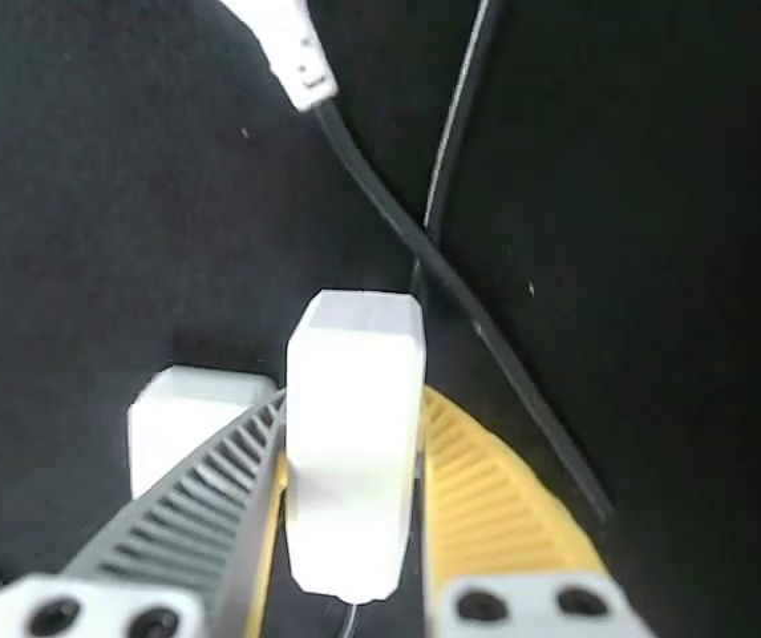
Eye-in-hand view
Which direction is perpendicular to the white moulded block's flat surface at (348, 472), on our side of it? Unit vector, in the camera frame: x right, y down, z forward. (-0.07, 0.28, -0.96)
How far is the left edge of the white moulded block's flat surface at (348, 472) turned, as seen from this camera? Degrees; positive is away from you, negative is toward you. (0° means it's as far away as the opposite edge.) 8
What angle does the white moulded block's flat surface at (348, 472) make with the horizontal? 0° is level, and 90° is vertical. 8 deg
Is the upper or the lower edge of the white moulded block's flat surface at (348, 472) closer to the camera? Upper
